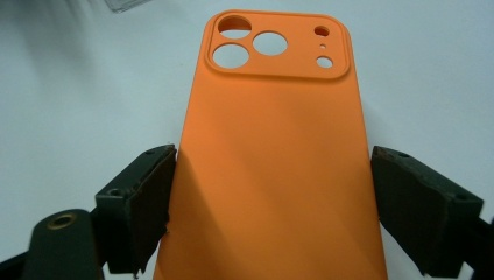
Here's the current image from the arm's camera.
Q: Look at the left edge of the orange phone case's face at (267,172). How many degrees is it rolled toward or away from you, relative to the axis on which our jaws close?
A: Away from me by 2°
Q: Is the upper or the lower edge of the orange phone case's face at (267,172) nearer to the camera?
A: The lower edge
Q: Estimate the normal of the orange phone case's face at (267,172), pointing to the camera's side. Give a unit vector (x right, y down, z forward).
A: (-0.02, -0.42, -0.91)
